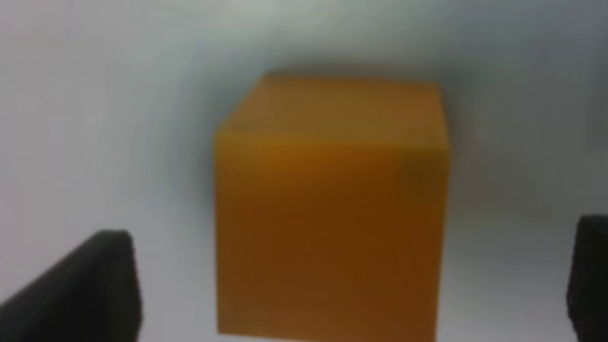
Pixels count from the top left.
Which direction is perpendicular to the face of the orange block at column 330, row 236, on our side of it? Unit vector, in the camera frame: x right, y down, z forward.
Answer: (-0.13, 0.34, -0.93)
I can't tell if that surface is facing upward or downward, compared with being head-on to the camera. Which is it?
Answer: Downward
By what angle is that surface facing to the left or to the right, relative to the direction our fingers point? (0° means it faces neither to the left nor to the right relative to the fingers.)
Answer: 7 degrees to the left
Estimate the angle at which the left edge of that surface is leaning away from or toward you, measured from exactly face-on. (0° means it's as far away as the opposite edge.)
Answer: 6 degrees away from me
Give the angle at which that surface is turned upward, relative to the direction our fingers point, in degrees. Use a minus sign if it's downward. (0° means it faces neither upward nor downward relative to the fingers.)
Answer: 9
